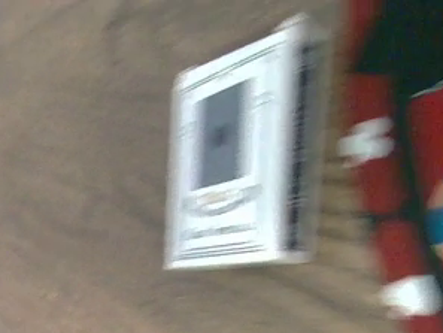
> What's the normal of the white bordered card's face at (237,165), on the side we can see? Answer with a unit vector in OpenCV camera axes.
[-0.71, -0.17, -0.69]
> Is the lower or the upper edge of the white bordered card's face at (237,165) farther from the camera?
Upper
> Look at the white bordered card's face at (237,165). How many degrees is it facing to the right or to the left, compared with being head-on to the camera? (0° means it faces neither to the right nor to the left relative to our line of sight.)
Left by 44 degrees
